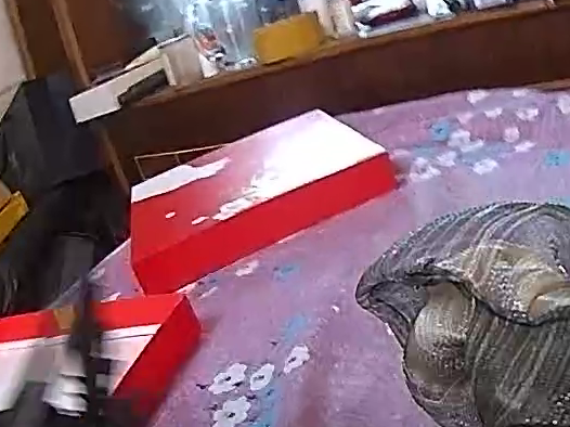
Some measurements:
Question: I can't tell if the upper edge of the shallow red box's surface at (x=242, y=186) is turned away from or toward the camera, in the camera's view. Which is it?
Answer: Away

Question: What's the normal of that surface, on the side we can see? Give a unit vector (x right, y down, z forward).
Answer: (-0.33, -0.87, -0.36)

